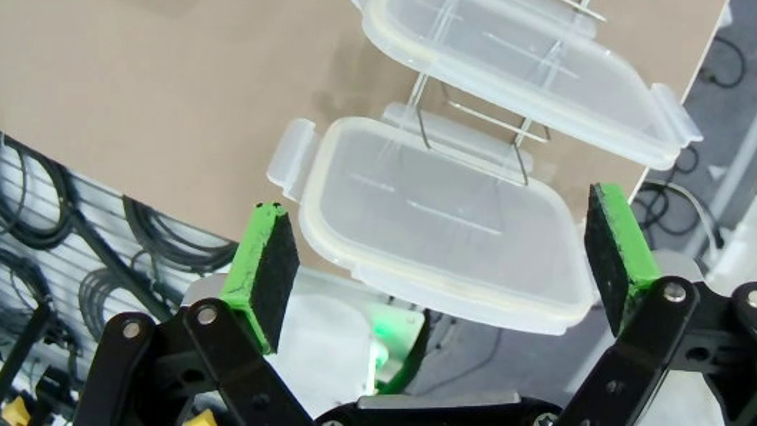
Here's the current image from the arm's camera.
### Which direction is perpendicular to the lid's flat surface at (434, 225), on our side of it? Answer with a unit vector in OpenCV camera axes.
[0.32, -0.71, -0.63]

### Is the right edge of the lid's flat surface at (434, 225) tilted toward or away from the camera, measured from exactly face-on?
Away

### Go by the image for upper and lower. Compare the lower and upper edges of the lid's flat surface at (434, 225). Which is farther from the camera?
Upper

